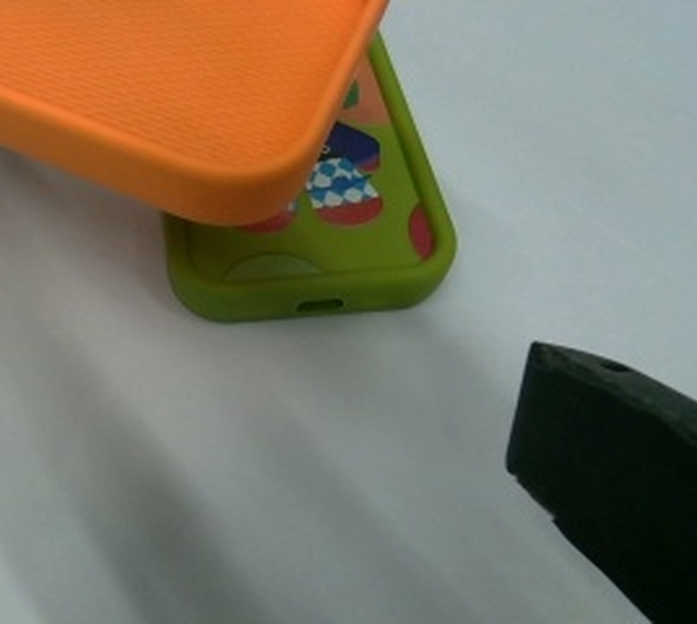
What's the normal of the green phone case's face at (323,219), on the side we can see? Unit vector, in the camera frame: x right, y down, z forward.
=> x=0.22, y=-0.46, z=-0.86
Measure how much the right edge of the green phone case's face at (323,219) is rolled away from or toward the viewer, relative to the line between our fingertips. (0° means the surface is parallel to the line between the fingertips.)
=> Toward the viewer by 3°
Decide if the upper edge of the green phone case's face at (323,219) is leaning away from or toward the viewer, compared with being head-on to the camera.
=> Away from the viewer
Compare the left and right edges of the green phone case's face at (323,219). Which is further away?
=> The right edge
